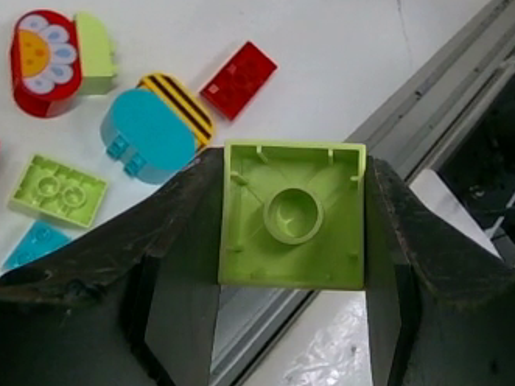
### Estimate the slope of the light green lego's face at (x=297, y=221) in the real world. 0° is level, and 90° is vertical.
29°.

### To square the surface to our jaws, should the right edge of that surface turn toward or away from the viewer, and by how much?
Turn it toward the viewer by 3°.

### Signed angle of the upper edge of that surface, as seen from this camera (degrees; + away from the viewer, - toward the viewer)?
5

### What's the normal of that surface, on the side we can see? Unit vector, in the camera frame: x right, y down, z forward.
x=-0.05, y=-0.12, z=-0.99

